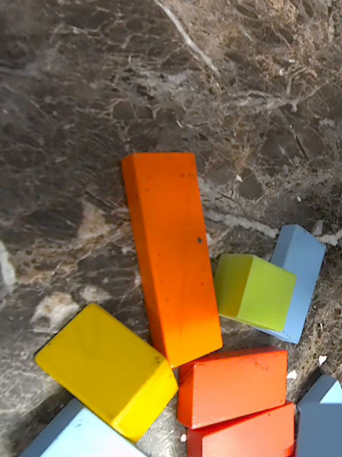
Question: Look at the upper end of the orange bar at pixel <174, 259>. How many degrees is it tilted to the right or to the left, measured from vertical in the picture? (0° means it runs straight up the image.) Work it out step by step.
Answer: Ends: upper <154, 152>; lower <193, 362>
Result: 11 degrees to the left.

